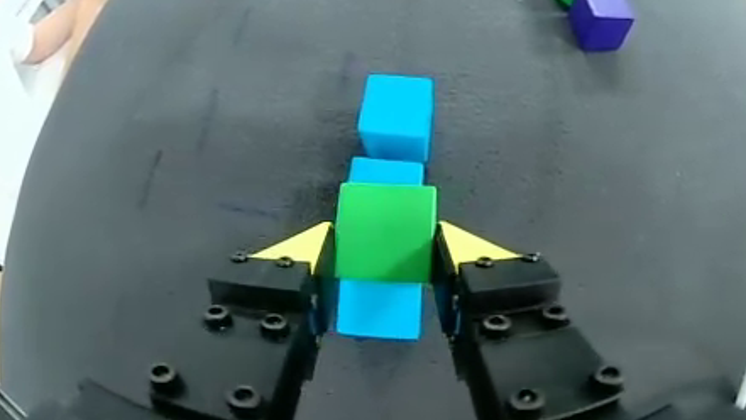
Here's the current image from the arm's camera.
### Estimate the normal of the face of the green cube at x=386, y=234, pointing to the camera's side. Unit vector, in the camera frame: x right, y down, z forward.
[-0.07, -0.17, -0.98]

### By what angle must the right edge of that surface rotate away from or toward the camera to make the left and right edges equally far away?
turn it away from the camera by 2°

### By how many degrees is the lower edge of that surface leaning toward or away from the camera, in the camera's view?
toward the camera by 6°

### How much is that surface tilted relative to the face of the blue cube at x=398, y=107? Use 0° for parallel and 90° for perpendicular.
3°

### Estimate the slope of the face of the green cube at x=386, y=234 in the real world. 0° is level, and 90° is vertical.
6°

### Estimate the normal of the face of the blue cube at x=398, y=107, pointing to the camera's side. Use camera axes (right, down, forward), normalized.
[-0.11, -0.20, -0.97]

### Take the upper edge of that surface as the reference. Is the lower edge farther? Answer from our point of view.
no

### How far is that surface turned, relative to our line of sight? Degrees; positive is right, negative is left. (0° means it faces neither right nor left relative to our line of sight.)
-3

